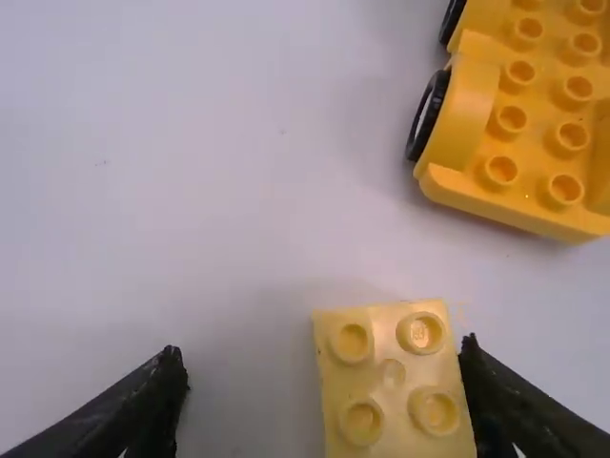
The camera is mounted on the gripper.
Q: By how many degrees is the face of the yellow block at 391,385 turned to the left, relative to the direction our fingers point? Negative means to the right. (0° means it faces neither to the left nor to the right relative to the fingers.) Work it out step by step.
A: Normal (right, down, forward): (0.03, -0.28, -0.96)
Fingers: (0.02, -0.43, 0.90)
Result: -4
